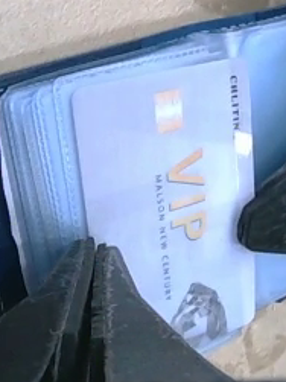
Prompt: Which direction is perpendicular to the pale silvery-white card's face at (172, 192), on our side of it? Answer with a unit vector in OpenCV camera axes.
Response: x=0.52, y=0.19, z=-0.83

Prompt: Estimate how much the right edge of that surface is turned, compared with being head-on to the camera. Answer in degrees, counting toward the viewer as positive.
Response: -35

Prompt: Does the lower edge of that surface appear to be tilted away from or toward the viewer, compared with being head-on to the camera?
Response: away

